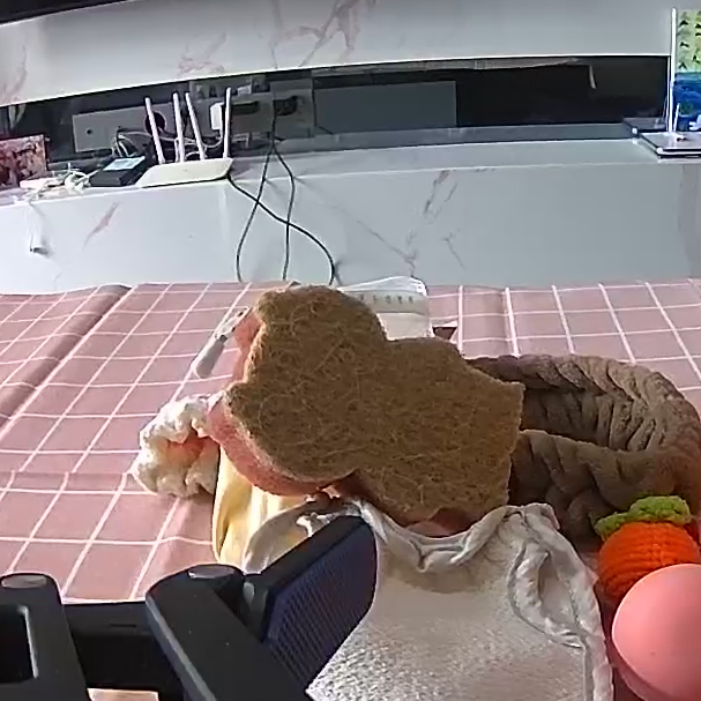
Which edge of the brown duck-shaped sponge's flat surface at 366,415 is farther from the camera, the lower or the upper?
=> the upper edge
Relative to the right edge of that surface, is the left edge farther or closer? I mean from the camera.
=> closer
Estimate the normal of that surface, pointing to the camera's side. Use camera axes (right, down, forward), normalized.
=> x=0.38, y=-0.35, z=-0.86
